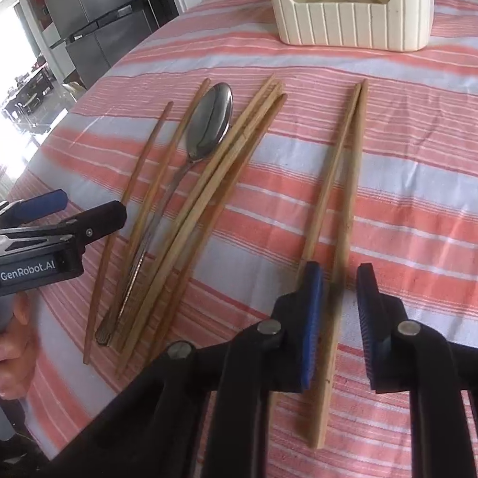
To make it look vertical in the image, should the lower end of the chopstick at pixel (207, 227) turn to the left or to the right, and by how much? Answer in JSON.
{"turn": "right", "degrees": 26}
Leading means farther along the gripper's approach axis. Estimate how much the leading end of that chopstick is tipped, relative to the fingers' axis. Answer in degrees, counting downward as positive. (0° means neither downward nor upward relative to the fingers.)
-41
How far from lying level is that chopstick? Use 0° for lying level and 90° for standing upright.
0 degrees.
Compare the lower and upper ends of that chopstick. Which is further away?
Upper.
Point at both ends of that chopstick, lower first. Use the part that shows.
(148, 367) and (284, 93)
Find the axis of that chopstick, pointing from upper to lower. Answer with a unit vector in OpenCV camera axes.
x=-0.40, y=0.87, z=-0.30
